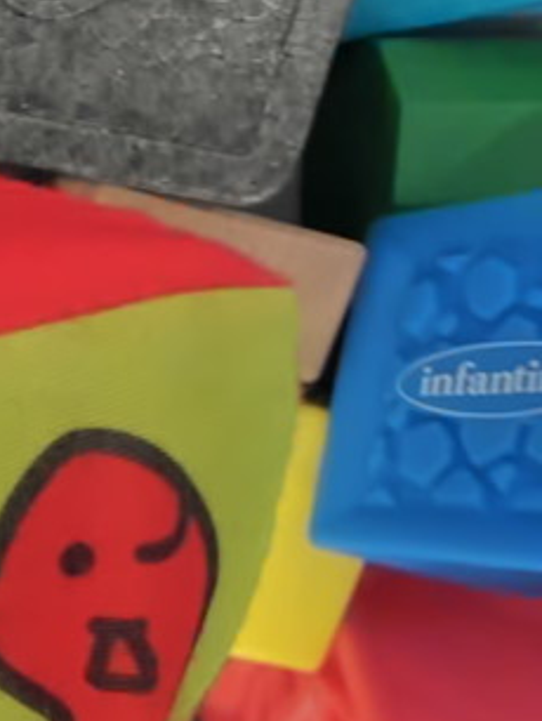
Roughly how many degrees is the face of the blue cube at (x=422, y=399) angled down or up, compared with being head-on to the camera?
15° up
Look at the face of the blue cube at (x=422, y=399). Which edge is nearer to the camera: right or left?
the right edge
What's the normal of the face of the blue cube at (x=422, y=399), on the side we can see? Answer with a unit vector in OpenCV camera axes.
x=-0.65, y=-0.22, z=-0.73
